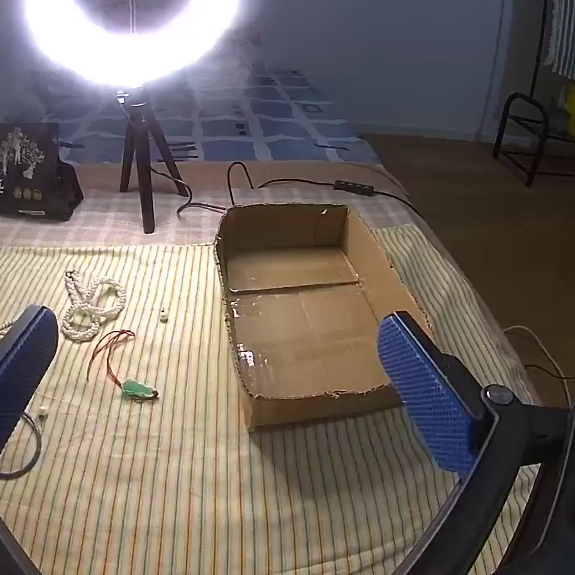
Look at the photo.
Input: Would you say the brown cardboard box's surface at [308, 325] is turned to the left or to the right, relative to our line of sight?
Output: to the right
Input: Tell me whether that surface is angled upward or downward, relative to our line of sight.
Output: upward
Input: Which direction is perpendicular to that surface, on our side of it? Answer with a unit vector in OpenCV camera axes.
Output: x=0.12, y=-0.72, z=-0.68
